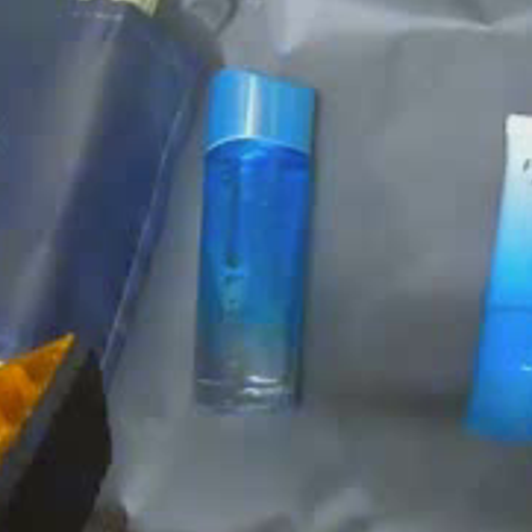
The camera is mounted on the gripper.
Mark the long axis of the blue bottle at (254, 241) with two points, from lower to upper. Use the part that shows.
(245, 411) and (264, 70)
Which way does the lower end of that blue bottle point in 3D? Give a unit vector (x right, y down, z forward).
x=-0.04, y=0.97, z=-0.24
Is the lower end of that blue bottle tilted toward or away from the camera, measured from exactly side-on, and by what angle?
Toward the camera by 16°.
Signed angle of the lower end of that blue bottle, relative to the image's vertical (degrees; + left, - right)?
3
